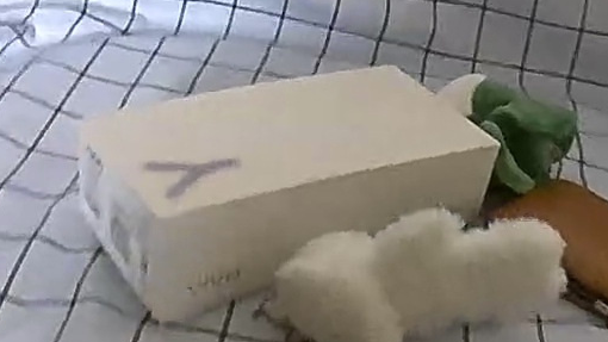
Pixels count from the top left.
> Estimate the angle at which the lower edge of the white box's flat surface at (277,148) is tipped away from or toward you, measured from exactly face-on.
60 degrees toward
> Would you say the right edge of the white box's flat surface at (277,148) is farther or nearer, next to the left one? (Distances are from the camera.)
Farther
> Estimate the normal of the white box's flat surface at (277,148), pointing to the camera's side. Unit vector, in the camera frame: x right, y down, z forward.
x=0.13, y=-0.85, z=-0.52
